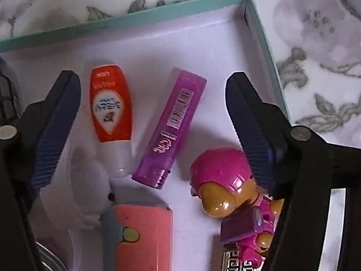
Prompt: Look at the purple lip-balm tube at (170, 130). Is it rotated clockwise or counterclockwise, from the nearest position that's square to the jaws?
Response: CW

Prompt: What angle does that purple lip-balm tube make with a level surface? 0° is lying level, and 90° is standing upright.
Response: 1°

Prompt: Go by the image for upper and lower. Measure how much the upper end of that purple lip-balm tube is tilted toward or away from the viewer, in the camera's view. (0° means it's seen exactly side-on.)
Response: Away by 3°

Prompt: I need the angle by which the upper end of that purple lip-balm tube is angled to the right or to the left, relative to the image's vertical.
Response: Right by 22°

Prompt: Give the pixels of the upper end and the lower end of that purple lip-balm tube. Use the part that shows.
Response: (192, 72) and (146, 186)

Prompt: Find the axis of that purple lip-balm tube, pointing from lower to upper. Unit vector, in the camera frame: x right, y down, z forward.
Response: x=0.35, y=-0.94, z=0.04

